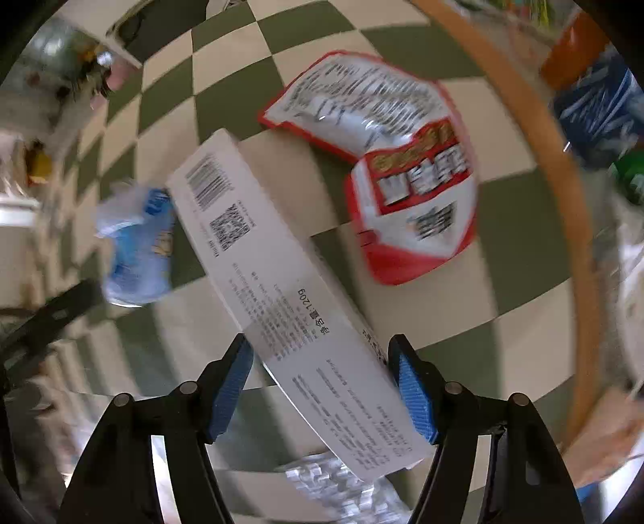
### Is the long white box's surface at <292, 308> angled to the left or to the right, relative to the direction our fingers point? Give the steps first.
Normal (right, down, forward): x=-0.20, y=-0.08, z=-0.98
Fingers: x=-0.01, y=-0.20, z=0.98
Result: left

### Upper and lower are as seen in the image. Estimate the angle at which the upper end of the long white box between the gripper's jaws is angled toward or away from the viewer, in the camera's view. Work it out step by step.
Ends: upper <192, 144>; lower <407, 473>
Axis, lower to upper (right, down, forward): x=-0.56, y=-0.81, z=0.18
Result: 8 degrees away

